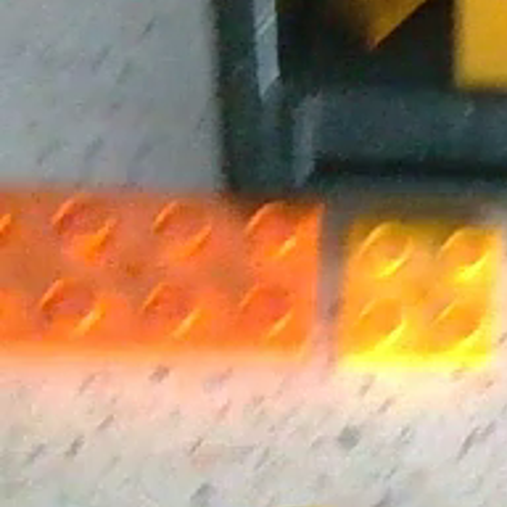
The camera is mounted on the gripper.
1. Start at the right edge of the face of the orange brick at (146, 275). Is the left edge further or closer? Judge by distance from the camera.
further
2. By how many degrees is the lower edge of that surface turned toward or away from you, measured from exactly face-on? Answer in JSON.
{"direction": "toward", "degrees": 11}
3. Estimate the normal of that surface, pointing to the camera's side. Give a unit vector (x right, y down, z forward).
x=-0.09, y=-0.20, z=-0.98
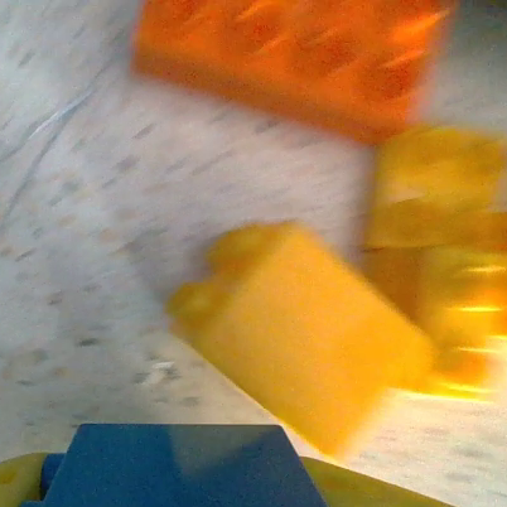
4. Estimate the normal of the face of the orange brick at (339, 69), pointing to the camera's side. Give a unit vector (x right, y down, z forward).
x=0.28, y=0.04, z=-0.96
